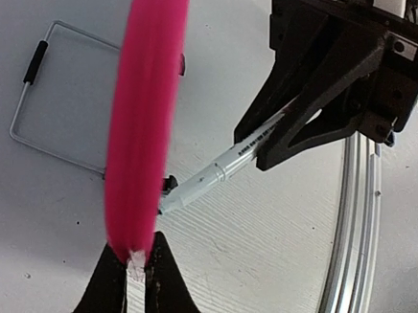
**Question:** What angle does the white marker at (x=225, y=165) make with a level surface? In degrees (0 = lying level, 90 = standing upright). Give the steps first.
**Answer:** Ends: right (x=287, y=113); left (x=159, y=213)
Axis, left to right (right, down, forward): (0.73, -0.54, 0.42)
Up: (0.53, -0.34, -0.78)
Result: 14 deg.

